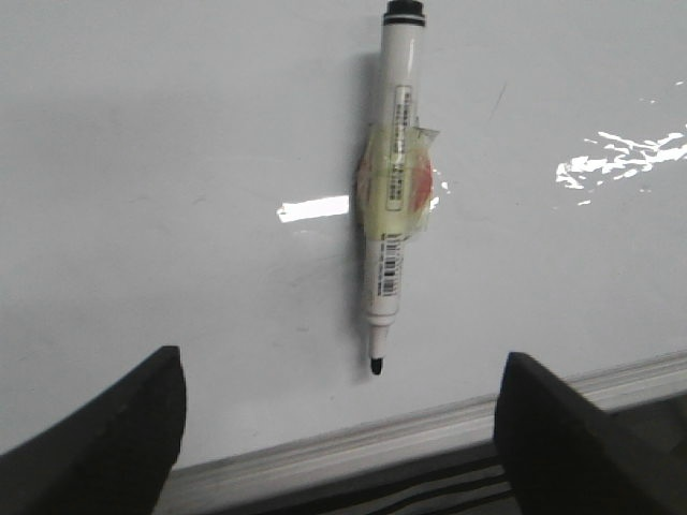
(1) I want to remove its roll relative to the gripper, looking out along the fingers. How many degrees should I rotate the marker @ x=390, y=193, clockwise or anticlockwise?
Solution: Turn it 1 degree anticlockwise
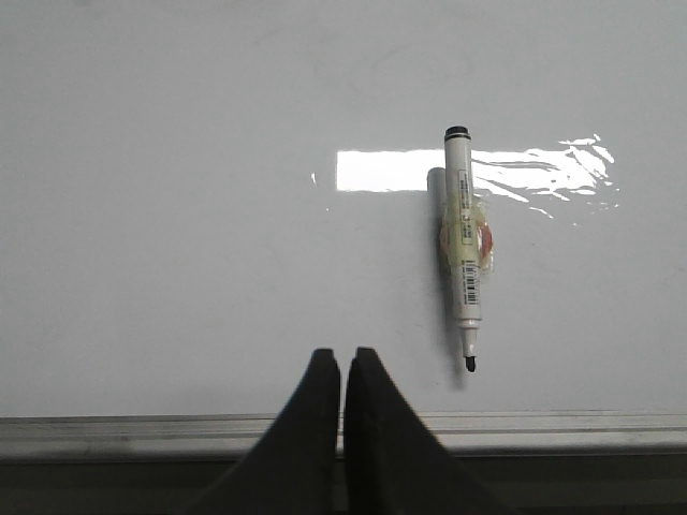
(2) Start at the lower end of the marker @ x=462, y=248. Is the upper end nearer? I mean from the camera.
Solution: No
